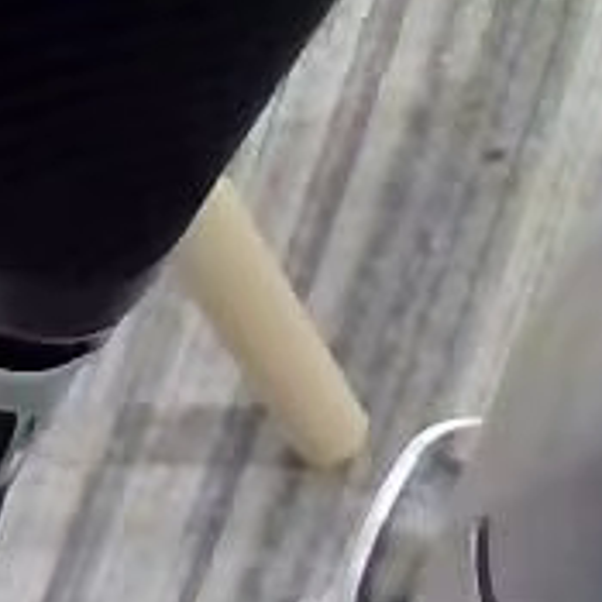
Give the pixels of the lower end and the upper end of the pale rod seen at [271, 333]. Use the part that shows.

[348, 462] and [192, 202]

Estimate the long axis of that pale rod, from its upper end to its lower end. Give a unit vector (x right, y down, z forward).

(0.35, 0.58, 0.74)

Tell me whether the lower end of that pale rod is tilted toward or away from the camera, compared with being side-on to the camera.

Away

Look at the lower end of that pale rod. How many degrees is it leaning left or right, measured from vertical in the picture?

31° right

